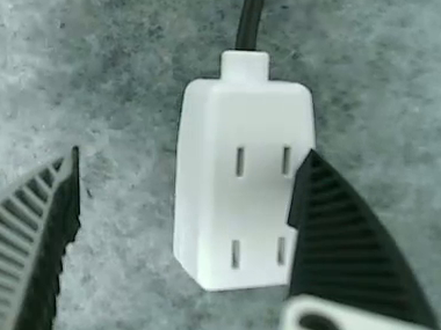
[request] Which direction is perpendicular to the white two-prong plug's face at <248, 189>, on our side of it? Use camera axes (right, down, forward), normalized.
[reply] (0.30, 0.15, -0.94)
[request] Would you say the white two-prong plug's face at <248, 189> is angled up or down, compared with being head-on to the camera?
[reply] down
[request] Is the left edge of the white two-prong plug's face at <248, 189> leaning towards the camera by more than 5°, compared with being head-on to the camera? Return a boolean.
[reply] true
